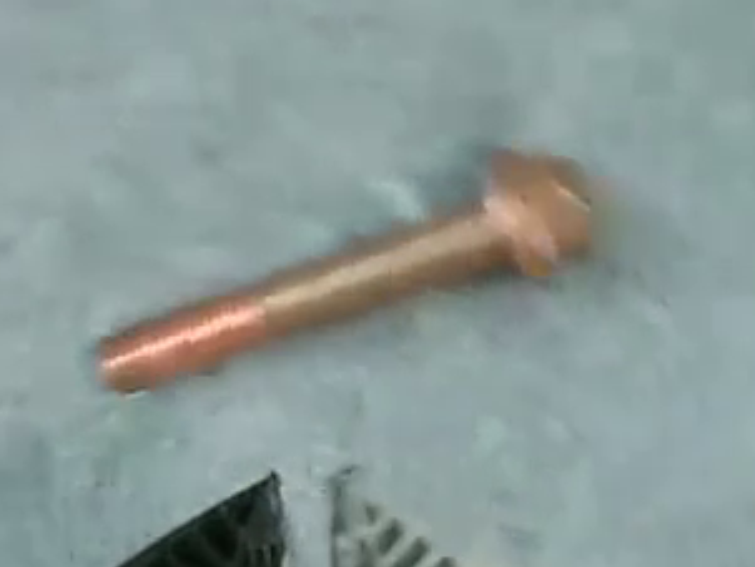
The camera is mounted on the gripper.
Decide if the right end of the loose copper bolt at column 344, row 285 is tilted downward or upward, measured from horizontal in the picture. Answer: Upward
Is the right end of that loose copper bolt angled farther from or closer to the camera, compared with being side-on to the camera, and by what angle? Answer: 16 degrees closer to the camera
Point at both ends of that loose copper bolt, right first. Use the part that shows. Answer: column 594, row 196 and column 95, row 373
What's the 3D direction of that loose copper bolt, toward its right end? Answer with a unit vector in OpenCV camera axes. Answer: x=0.92, y=-0.32, z=-0.23
